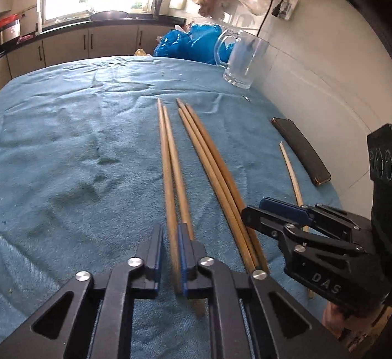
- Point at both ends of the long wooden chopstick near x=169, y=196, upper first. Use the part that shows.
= x=160, y=98 and x=178, y=293
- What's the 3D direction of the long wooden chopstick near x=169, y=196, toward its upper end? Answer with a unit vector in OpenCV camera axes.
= [-0.17, -0.83, 0.53]
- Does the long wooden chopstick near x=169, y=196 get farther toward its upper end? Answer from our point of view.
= yes
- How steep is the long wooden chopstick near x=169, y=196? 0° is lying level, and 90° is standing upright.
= 0 deg
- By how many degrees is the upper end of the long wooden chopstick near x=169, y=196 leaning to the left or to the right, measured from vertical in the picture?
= 5 deg to the left
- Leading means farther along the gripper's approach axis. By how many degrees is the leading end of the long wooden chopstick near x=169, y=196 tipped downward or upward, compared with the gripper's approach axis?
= 43 deg upward
